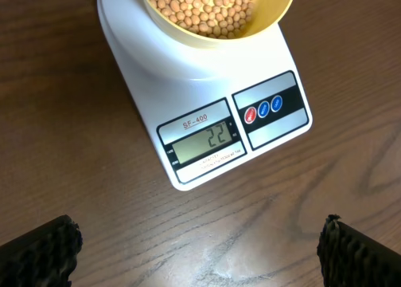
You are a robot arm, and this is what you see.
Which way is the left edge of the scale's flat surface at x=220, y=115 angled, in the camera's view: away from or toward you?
toward
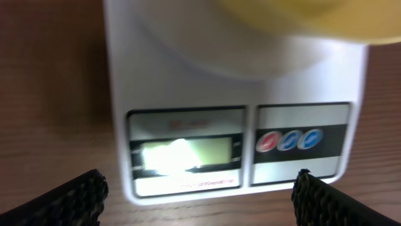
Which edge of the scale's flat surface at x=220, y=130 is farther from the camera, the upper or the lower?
lower
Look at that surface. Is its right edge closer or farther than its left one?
farther
